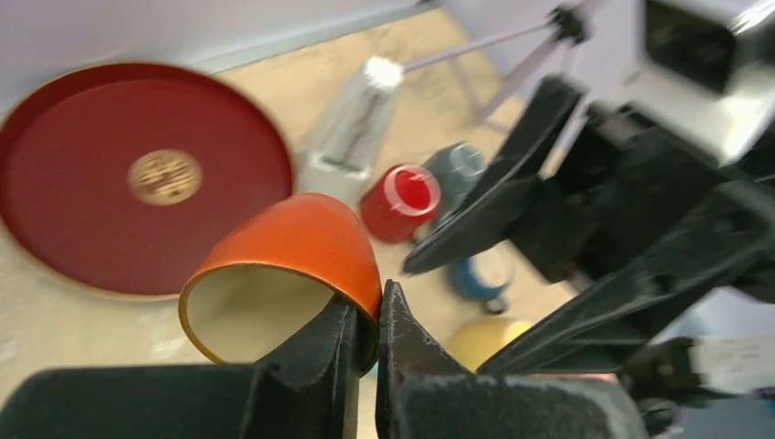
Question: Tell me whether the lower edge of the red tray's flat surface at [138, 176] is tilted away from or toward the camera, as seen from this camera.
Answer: toward the camera

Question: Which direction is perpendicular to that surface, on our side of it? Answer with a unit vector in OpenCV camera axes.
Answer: (0.37, -0.39, -0.84)

